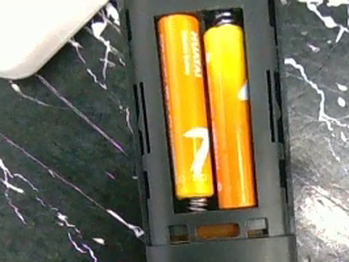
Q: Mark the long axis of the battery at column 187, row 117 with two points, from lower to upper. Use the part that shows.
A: column 195, row 209 and column 178, row 14
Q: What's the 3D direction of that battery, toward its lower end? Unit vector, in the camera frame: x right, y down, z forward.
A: x=0.07, y=0.98, z=-0.17
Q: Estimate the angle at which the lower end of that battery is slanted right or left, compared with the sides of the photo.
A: right by 5°
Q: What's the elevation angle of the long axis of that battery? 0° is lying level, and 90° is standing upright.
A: 1°
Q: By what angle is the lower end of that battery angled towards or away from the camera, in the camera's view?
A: towards by 11°
